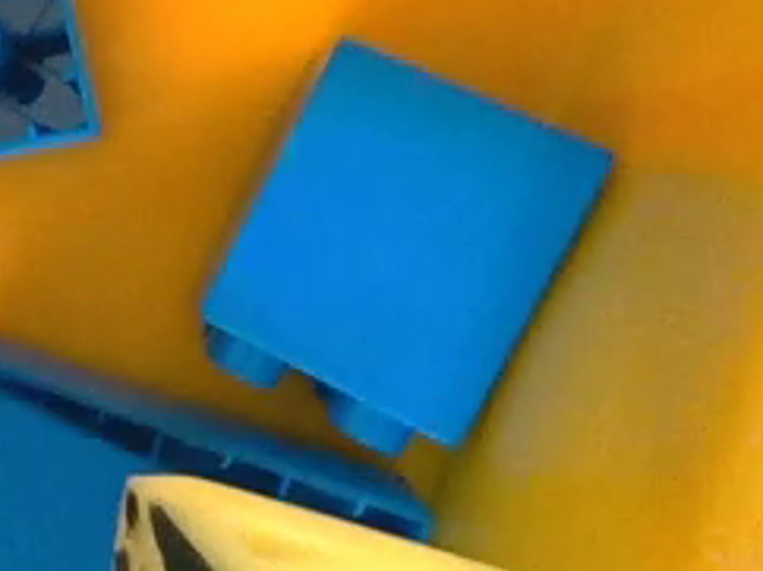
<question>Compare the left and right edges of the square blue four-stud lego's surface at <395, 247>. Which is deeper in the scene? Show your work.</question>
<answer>Normal (right, down, forward): [0.14, 0.10, -0.99]
Result: the right edge</answer>
